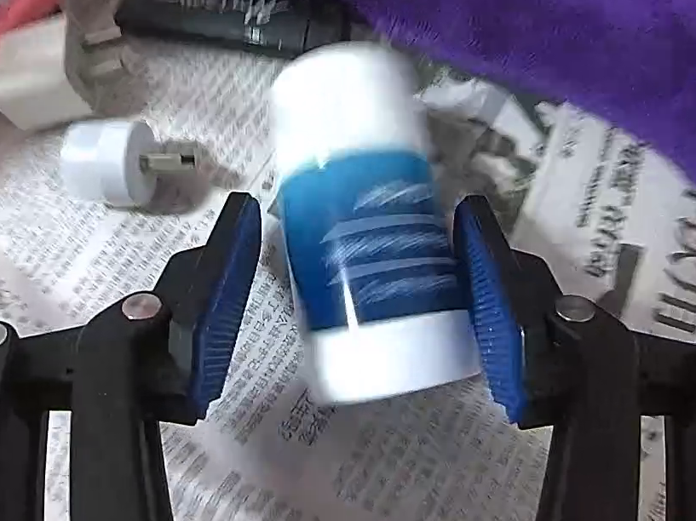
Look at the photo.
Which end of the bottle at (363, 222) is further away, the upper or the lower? Upper.
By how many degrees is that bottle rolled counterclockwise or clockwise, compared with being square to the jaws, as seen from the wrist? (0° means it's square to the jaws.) 13° counterclockwise.
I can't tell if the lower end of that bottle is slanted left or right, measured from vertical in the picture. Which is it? Right.
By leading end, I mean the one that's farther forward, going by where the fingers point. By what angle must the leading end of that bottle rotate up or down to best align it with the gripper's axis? Turn it 45° down.
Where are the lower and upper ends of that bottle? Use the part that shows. (394, 397) and (332, 45)
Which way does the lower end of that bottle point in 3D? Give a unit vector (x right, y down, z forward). [0.16, 0.97, -0.16]
